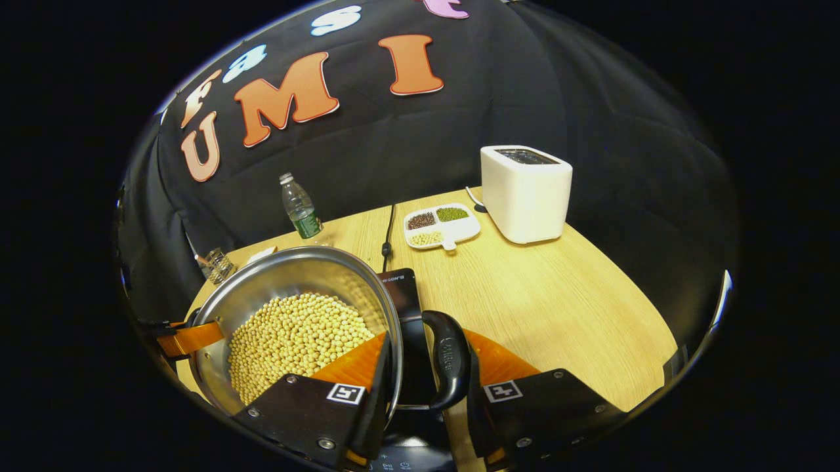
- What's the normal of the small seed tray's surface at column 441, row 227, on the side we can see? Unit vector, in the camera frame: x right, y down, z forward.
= x=-0.26, y=-0.77, z=-0.58
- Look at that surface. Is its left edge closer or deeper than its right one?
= Deeper
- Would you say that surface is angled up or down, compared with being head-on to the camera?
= Up
